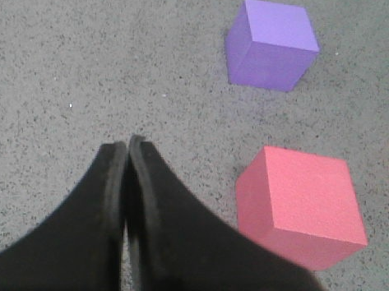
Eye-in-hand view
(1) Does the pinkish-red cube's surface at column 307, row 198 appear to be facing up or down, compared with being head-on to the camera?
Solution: up
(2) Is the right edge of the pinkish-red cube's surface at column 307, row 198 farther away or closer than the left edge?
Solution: farther away
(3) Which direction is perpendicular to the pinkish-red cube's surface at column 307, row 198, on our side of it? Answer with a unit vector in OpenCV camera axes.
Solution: [0.26, -0.52, -0.81]
